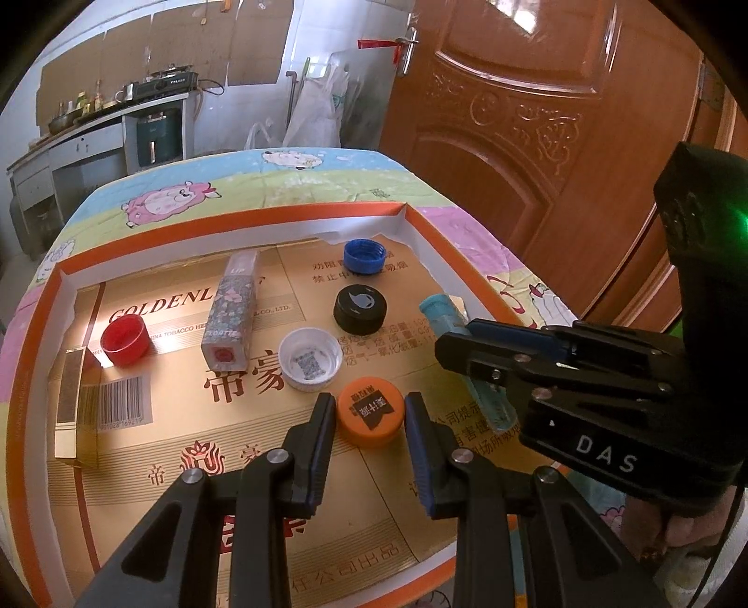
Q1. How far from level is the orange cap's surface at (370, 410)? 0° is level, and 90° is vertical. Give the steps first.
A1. Normal (right, down, forward): [0.13, -0.66, -0.74]
Up: [0.20, -0.72, -0.67]
Result: 7°.

